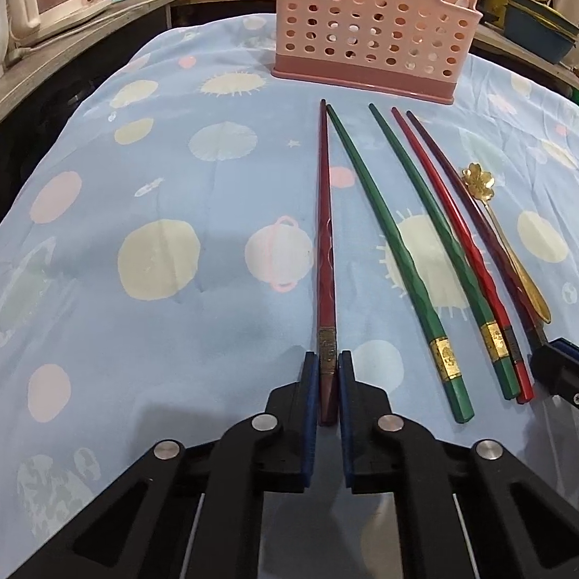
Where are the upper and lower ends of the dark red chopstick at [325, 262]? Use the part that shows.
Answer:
[323, 99] and [328, 425]
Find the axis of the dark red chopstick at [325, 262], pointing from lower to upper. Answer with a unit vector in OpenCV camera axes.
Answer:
x=0.04, y=-0.87, z=0.50
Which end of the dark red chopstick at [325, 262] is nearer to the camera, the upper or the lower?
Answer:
lower
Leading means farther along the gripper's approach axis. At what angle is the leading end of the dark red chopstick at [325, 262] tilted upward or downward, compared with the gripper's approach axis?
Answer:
up by 42 degrees
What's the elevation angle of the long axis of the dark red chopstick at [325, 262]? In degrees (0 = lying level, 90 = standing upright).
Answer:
1 degree
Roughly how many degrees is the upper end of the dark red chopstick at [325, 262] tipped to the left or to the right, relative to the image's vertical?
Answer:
left by 1 degree
